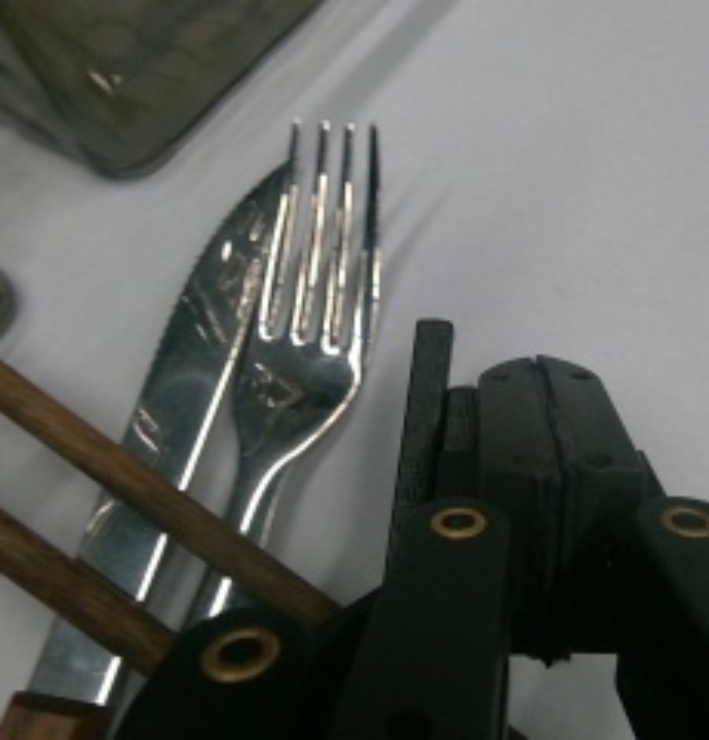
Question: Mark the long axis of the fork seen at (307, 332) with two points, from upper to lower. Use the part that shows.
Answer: (366, 124) and (248, 541)

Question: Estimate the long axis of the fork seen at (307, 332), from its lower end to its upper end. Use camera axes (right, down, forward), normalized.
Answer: x=0.20, y=-0.86, z=0.46

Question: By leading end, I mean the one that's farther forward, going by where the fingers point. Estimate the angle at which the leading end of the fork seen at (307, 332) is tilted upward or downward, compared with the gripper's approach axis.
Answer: upward by 43°

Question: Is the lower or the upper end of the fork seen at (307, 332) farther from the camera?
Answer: the upper end

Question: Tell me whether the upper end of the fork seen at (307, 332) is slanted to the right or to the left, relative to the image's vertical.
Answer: to the right

